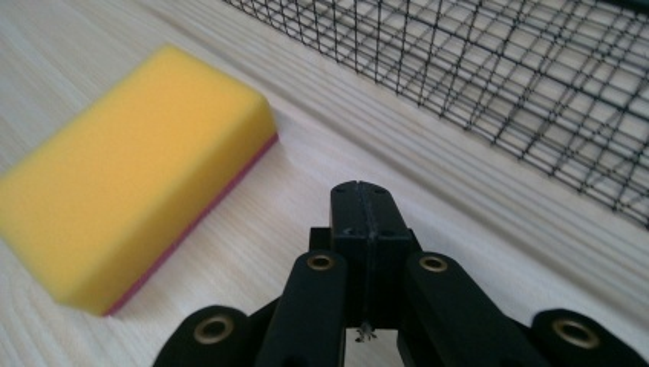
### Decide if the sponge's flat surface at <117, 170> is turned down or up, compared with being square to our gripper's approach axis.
Up.

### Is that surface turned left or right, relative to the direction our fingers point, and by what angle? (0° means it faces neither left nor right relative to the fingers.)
9 degrees left.

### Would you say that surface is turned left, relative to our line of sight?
Yes.

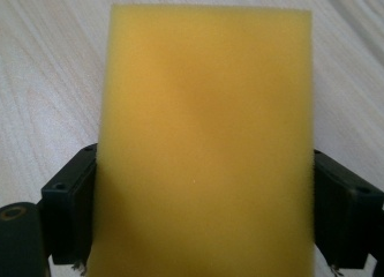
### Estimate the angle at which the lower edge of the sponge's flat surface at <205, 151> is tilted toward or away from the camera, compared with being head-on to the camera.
0 degrees.

